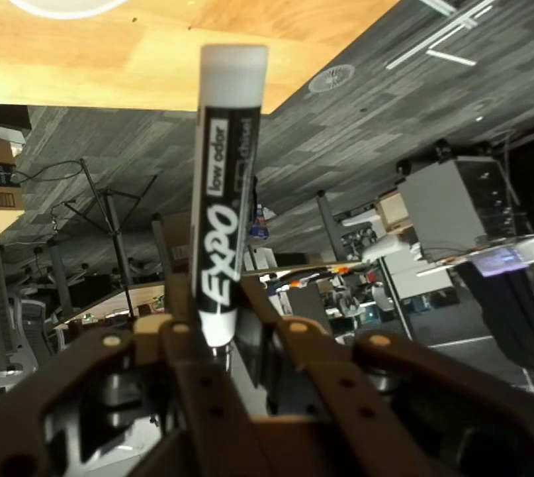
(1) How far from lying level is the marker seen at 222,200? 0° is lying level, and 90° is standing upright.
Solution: 53 deg
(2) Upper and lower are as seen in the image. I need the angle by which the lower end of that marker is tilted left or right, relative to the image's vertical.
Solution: 4 deg left
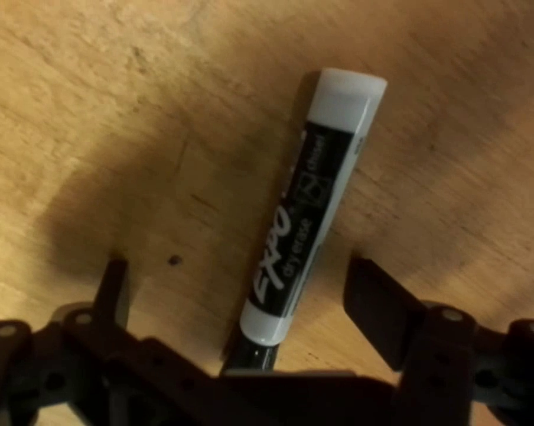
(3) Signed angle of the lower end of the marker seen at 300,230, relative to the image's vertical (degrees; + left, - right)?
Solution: 21
